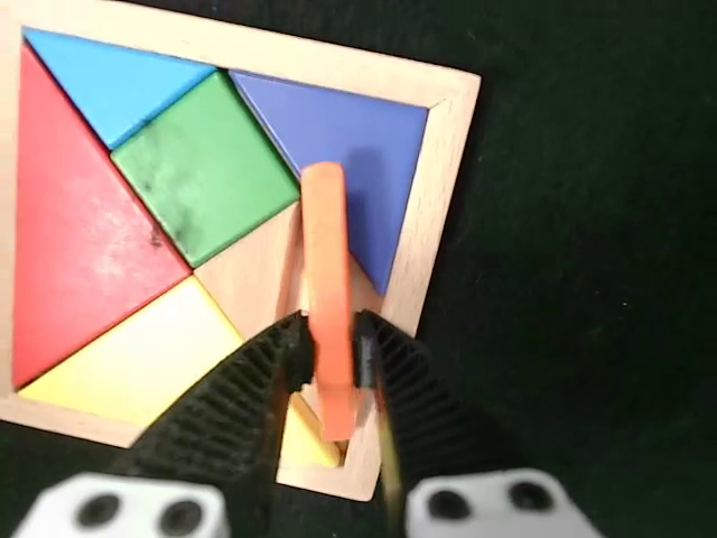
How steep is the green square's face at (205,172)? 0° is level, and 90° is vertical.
3°.
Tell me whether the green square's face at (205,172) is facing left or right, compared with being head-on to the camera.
Left.
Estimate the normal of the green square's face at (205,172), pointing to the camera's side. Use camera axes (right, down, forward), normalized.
(-0.08, 0.26, -0.96)
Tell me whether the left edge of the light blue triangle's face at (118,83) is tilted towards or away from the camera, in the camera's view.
Away from the camera.
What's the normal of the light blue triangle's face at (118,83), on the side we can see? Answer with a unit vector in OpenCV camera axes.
(-0.07, 0.25, -0.97)
